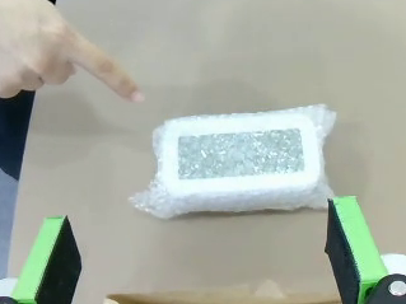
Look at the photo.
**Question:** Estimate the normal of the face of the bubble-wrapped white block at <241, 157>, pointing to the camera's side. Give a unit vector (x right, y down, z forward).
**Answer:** [-0.10, -0.39, -0.92]

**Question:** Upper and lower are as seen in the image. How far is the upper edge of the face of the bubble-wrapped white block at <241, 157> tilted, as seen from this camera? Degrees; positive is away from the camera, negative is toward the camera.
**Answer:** 22

